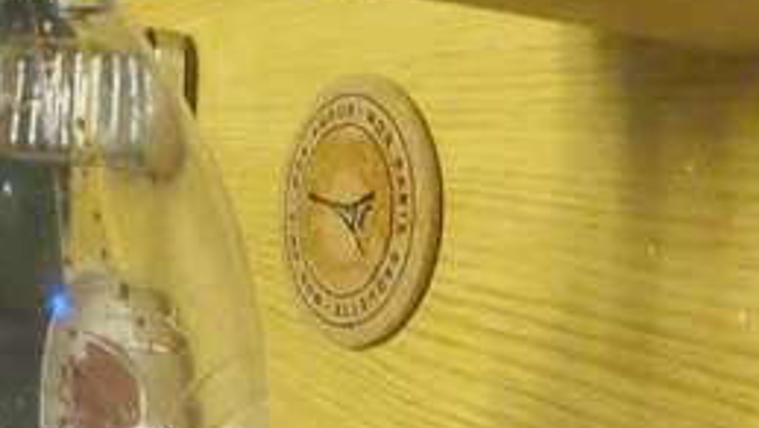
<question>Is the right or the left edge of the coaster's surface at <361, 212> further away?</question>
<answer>The left edge</answer>
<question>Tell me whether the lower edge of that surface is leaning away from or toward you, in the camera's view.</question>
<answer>Toward me</answer>
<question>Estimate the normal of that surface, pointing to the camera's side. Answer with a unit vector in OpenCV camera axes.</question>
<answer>[-0.82, -0.10, -0.56]</answer>
